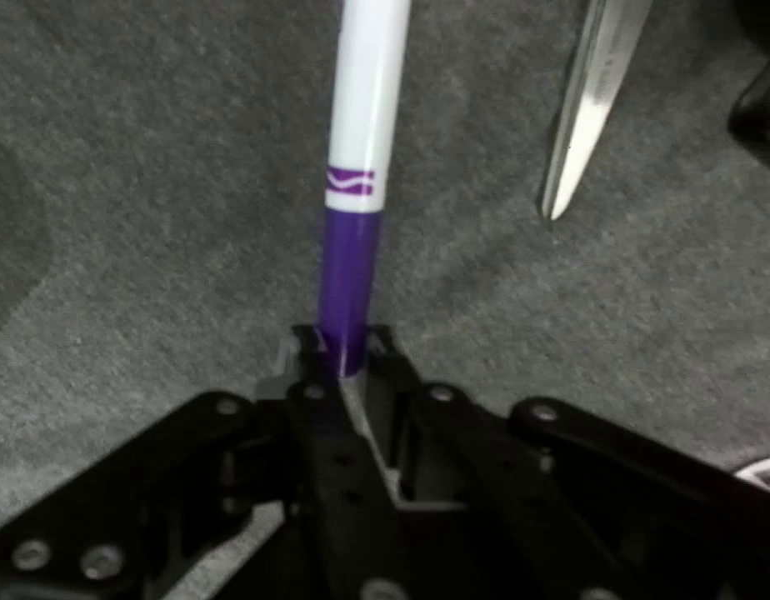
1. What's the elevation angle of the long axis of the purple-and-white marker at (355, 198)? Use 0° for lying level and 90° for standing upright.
2°
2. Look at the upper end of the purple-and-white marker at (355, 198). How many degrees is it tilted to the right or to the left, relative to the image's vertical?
to the right by 5°
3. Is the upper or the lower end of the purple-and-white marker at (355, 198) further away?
the lower end
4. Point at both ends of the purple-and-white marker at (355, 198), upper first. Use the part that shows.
(371, 0) and (341, 375)
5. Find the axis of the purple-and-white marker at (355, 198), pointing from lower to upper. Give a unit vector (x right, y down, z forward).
[0.10, -0.89, -0.44]
